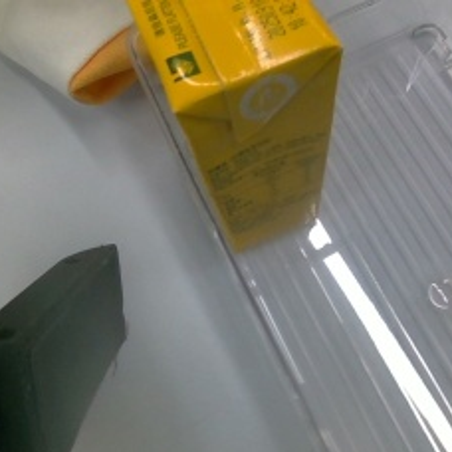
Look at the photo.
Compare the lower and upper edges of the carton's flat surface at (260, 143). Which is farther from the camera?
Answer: lower
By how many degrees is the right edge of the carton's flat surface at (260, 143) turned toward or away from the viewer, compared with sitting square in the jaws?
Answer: 23° away
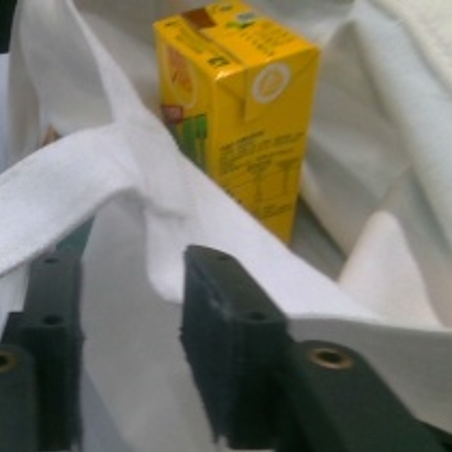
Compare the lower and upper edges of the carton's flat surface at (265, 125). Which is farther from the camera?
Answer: lower
